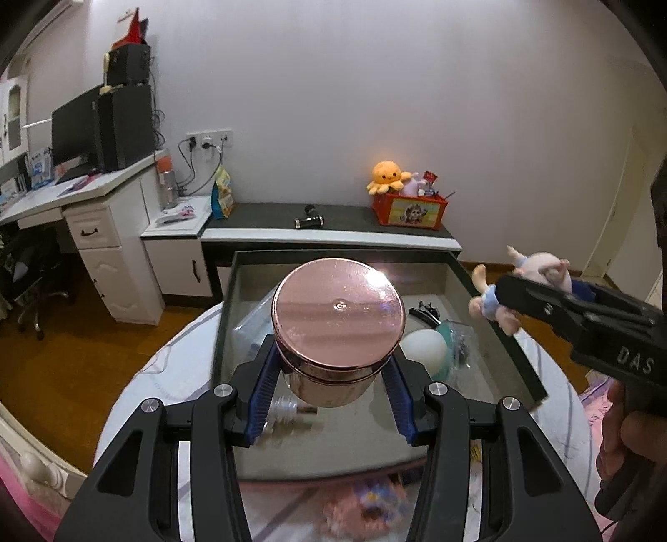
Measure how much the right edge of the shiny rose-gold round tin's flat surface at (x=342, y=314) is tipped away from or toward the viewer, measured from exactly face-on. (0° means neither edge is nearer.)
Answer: 4° away from the viewer
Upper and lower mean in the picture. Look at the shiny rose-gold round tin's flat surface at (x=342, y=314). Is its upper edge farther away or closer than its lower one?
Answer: Farther away
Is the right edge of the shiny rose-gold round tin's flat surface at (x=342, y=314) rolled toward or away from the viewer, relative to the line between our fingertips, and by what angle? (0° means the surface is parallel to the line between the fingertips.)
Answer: 0°
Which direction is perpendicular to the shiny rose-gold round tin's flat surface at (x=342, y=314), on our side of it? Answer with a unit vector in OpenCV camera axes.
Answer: x=0.04, y=-0.66, z=-0.75
